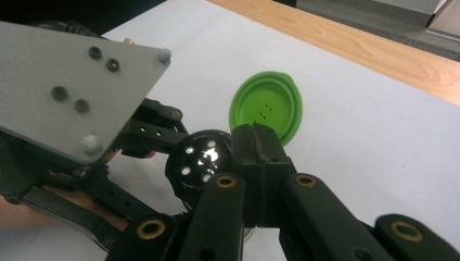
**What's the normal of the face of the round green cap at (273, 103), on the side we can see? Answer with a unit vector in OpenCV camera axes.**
x=-0.60, y=0.09, z=-0.80

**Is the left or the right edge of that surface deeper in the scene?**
The left edge

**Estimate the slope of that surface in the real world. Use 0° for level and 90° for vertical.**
48°

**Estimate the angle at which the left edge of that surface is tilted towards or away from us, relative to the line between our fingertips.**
Away from us by 37°

